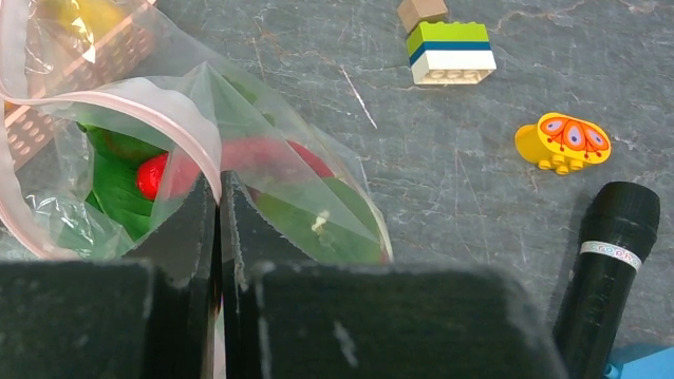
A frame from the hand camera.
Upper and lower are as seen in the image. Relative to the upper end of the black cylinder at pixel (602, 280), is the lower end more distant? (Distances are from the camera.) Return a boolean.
False

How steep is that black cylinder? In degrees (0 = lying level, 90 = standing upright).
5 degrees.

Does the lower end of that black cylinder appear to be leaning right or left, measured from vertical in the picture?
Left.

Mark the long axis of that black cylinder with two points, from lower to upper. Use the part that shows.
(570, 377) and (634, 184)

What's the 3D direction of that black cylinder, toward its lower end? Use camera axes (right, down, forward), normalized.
x=-0.45, y=0.86, z=-0.25

